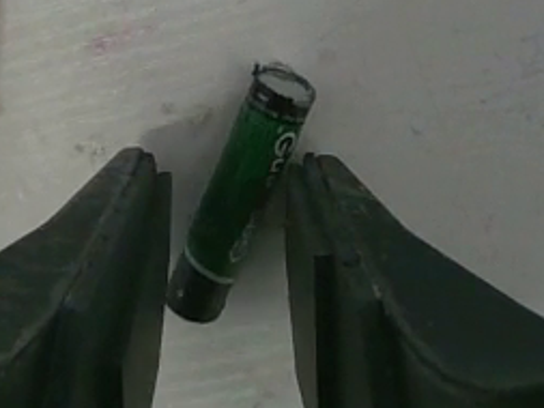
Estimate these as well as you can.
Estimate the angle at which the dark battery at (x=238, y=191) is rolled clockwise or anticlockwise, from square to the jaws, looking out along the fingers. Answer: 25 deg clockwise
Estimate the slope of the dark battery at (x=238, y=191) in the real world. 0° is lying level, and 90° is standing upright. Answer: 0 deg
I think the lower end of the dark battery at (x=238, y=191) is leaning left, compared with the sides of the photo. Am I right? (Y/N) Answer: Y
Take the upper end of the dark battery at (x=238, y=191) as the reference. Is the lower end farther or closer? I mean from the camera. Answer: farther
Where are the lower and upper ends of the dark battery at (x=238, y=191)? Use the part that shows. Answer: (x=182, y=317) and (x=293, y=69)
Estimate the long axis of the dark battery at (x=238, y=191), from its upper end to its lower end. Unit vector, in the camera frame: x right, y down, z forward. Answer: (-0.38, 0.81, 0.44)
